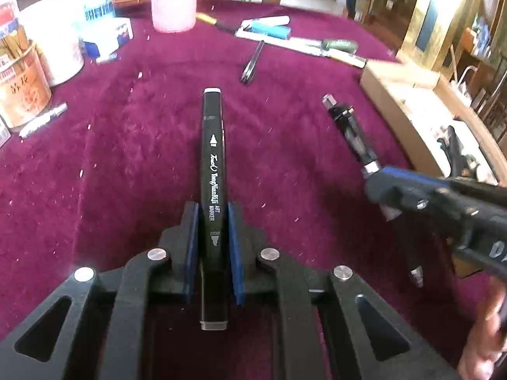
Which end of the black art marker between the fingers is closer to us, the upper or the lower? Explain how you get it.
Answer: Ends: lower (x=216, y=330); upper (x=211, y=87)
Axis, upper to lower (right, down, forward): [0.09, 0.93, -0.36]
Result: the lower end
